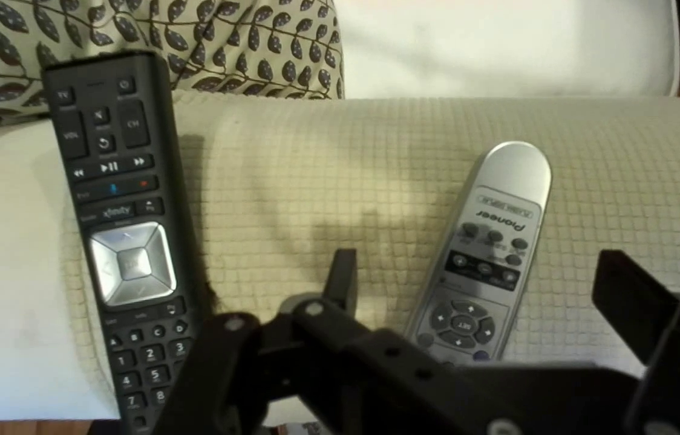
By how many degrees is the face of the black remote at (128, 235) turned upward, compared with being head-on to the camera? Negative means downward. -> -4
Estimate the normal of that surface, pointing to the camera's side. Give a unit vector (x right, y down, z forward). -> x=-0.02, y=0.03, z=-1.00
